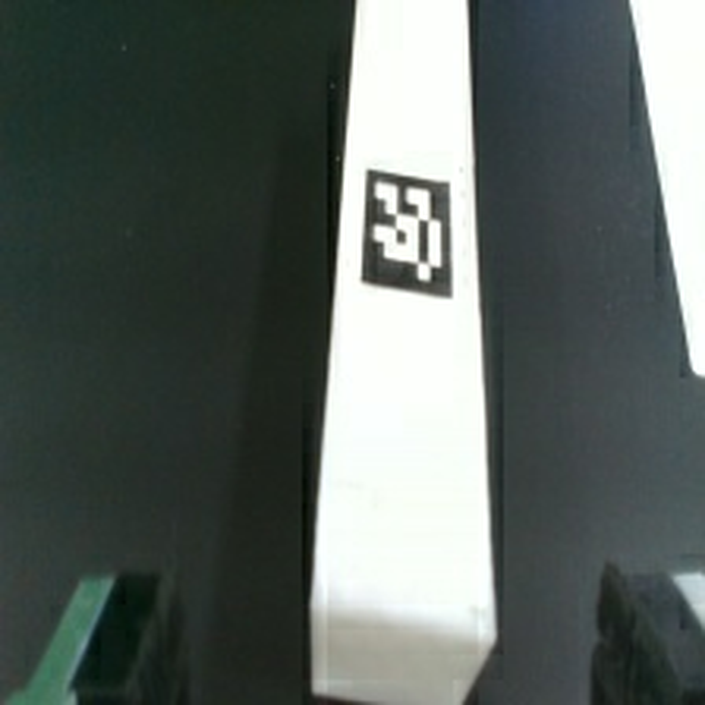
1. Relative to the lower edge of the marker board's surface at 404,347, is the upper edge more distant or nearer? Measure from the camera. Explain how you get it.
Normal (right, down, forward): [0.05, -0.58, -0.82]
Result: more distant
